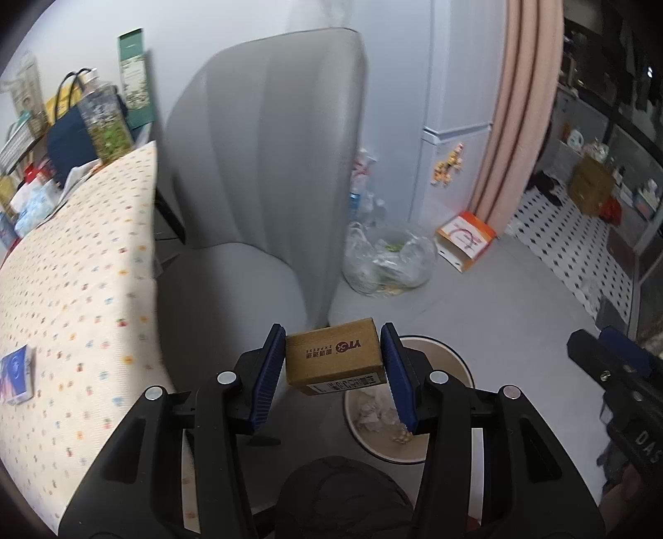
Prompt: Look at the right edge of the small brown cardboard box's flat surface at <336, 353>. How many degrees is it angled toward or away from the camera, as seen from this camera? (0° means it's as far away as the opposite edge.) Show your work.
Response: Normal (right, down, forward): (-0.31, -0.54, -0.79)
Result: 18 deg toward

